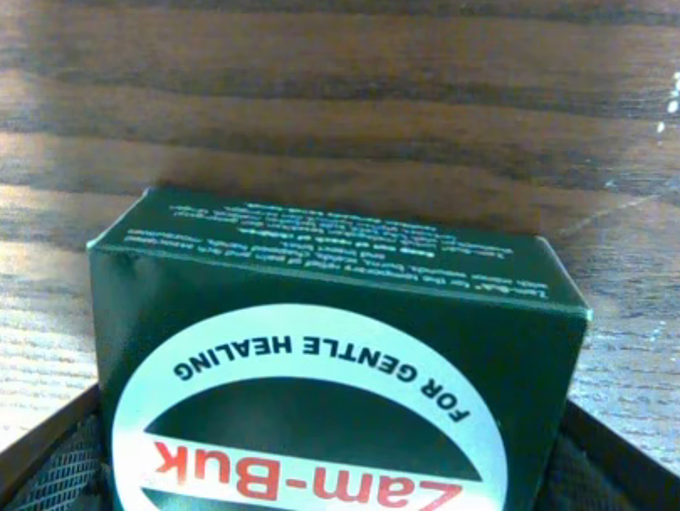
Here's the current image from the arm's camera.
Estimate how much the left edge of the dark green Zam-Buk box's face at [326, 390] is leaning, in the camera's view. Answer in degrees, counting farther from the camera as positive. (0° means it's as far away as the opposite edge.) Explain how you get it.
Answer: Normal (right, down, forward): x=-0.02, y=0.33, z=-0.94
Result: 3
